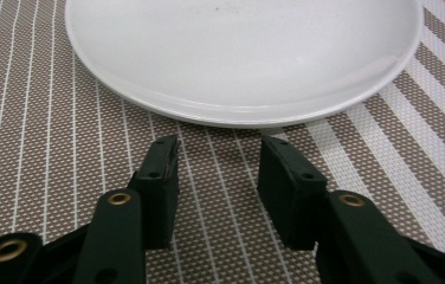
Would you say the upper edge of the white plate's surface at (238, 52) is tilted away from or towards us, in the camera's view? away
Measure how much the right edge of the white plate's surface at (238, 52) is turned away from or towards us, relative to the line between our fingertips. 2 degrees towards
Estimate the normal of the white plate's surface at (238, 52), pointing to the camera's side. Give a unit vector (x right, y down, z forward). [0.06, -0.49, -0.87]
